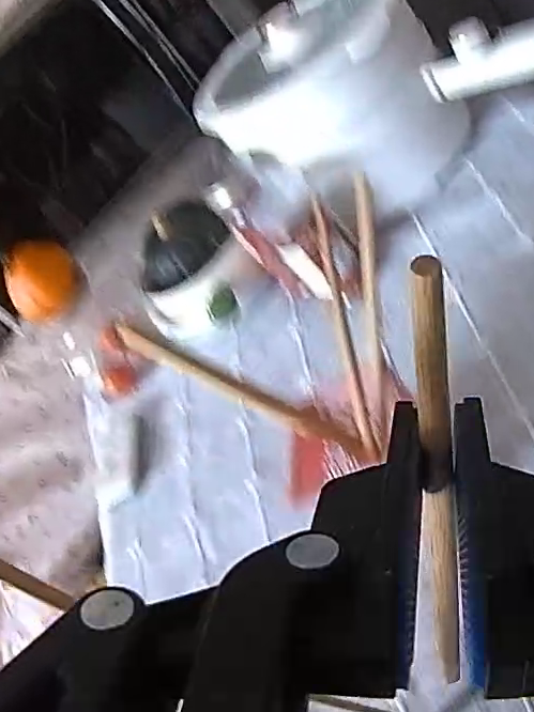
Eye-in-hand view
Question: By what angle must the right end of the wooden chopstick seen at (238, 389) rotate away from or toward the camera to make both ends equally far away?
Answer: Turn it away from the camera by 1°

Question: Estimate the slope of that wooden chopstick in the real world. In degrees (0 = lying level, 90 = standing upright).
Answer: 53°

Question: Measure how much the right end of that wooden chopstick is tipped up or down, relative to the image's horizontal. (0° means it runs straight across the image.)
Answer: Down by 25°

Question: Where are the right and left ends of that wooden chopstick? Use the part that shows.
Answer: (365, 445) and (114, 328)

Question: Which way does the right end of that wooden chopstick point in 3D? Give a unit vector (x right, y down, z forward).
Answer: [0.91, 0.41, 0.00]

